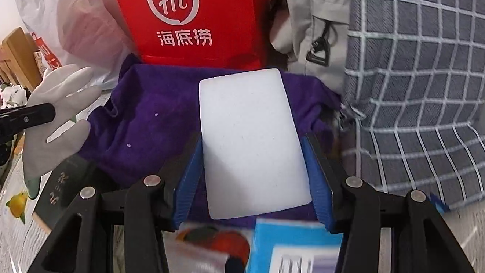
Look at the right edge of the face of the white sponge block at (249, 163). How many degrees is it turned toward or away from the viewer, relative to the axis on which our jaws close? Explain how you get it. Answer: Normal (right, down, forward): (-0.13, -0.18, -0.98)
Line between the fingertips: (1.00, 0.01, -0.04)
Result: toward by 5°
